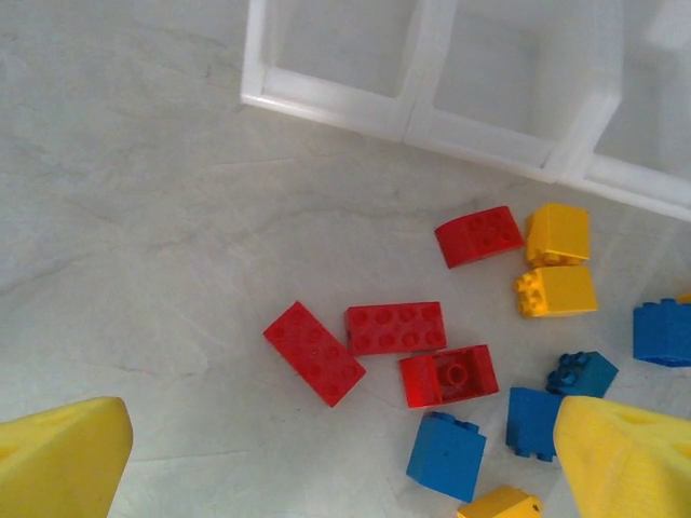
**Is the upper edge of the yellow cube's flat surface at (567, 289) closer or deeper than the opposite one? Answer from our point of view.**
deeper

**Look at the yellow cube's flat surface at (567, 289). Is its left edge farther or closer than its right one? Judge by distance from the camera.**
closer

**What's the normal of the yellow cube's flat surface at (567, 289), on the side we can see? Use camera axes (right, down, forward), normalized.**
x=0.13, y=-0.28, z=-0.95

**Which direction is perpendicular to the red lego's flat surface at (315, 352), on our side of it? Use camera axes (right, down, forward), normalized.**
x=0.13, y=-0.28, z=-0.95

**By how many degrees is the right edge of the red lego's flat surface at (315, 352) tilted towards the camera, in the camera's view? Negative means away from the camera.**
-3

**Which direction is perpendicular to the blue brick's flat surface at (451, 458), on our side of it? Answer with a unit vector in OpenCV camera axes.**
x=0.11, y=-0.32, z=-0.94

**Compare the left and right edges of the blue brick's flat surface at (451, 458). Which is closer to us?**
left

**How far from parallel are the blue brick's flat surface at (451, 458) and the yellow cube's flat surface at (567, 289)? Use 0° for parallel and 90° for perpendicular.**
3°

